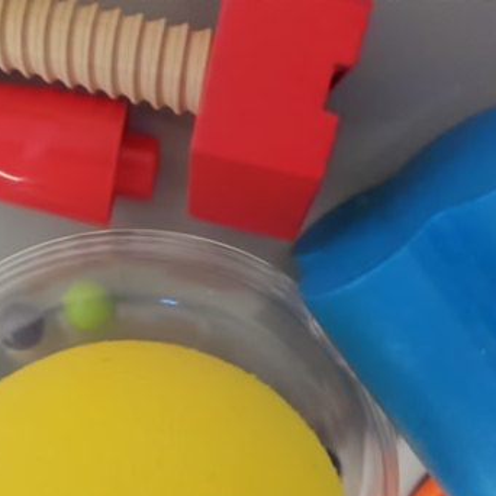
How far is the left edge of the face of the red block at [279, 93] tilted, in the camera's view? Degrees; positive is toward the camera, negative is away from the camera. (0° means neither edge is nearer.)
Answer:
-1
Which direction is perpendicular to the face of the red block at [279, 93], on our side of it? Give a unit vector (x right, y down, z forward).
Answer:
[-0.05, 0.23, -0.97]
